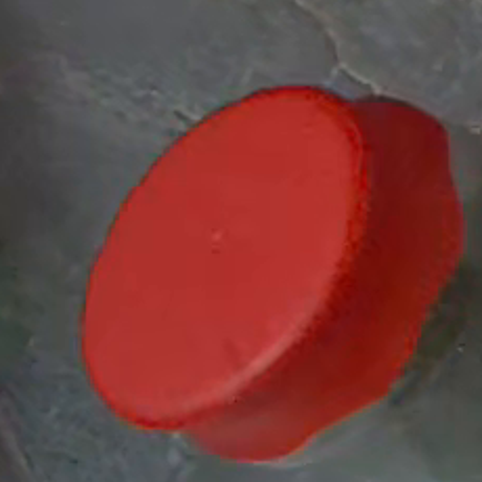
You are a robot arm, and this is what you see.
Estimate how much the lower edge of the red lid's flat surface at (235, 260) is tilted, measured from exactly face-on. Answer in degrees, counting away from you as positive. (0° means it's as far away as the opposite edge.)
-17
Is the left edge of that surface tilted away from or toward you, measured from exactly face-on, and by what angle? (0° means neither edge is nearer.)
Away by 39°.
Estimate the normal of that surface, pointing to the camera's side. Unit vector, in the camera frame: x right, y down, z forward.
[-0.61, -0.24, -0.75]
